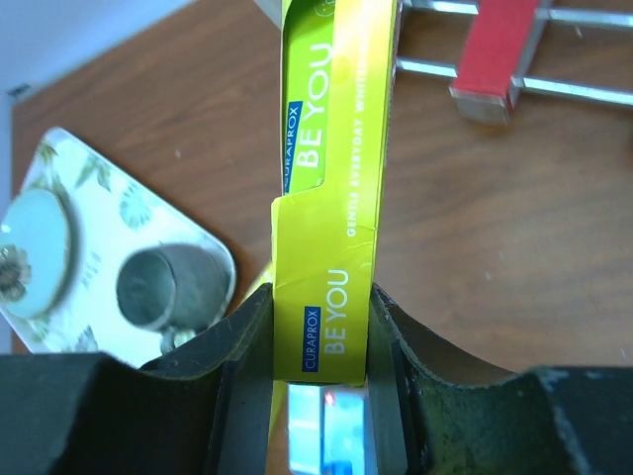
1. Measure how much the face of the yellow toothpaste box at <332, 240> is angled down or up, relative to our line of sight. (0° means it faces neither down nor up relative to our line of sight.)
8° down
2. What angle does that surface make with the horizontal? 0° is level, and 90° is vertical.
26°
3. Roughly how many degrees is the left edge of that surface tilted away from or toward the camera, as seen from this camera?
1° away from the camera
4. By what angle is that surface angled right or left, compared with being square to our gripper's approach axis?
3° left
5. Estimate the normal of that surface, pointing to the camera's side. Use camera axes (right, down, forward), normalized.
(-0.06, 0.13, -0.99)
